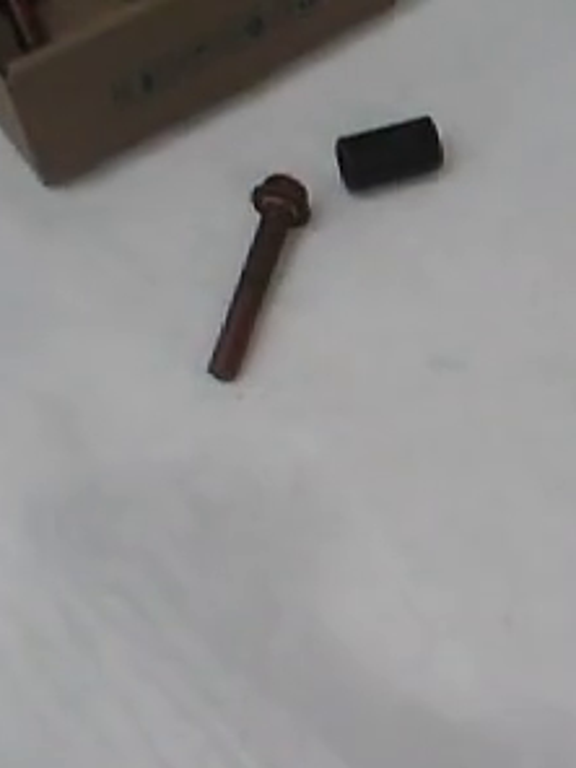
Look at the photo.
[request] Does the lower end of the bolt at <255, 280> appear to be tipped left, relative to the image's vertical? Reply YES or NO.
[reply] YES
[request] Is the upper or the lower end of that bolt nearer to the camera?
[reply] The lower end.
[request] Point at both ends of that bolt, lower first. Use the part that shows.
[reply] <220, 379> and <291, 177>
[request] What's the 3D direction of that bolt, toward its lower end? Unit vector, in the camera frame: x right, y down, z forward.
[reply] (-0.28, 0.84, -0.47)
